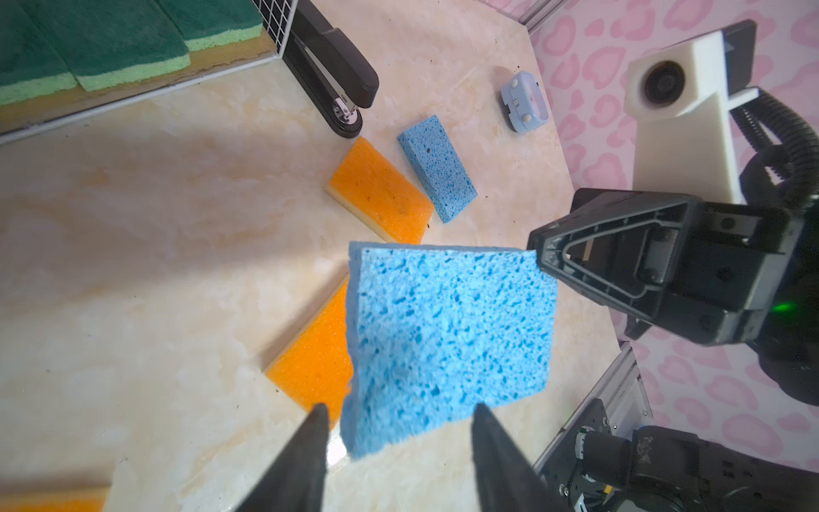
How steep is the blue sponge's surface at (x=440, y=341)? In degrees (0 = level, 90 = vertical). 15°.
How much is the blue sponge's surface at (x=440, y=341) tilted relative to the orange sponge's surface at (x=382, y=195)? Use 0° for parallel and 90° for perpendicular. 15°.
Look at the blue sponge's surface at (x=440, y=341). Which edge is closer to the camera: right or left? Left.
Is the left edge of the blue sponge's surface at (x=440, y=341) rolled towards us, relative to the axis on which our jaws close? Yes.
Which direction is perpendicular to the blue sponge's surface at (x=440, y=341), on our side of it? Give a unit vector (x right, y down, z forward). (0.50, 0.04, -0.87)
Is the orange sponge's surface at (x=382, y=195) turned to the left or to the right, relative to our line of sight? Right.
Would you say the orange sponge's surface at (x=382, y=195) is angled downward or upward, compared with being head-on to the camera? Up.
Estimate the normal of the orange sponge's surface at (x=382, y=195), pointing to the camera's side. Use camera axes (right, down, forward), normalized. (0.60, -0.18, -0.78)
